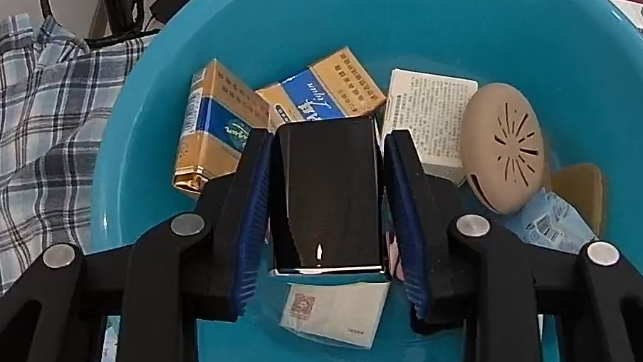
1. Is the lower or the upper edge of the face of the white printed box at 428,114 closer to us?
the lower edge
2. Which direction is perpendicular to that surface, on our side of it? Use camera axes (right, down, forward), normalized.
x=-0.05, y=-0.29, z=-0.95
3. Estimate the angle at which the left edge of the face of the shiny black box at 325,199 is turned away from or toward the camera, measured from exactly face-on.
away from the camera by 5°
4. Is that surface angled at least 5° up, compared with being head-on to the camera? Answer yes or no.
yes
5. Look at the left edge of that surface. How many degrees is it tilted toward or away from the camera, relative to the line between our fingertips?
away from the camera by 5°
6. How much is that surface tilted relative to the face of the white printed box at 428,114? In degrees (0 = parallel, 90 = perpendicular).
2°
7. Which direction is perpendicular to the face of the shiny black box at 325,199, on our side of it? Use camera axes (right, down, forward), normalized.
x=-0.09, y=-0.29, z=-0.95
